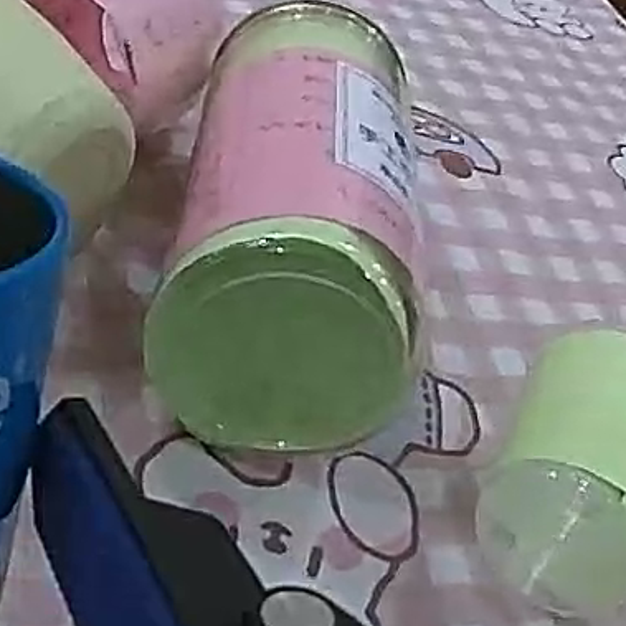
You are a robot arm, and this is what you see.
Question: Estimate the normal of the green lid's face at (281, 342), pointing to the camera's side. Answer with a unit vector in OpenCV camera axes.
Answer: [-0.05, 0.57, -0.82]

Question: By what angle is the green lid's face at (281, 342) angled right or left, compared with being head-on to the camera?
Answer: 6 deg left

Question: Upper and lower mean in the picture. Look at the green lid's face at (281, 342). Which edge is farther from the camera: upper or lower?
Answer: Lower

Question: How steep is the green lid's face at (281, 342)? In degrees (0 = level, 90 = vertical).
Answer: 86 deg

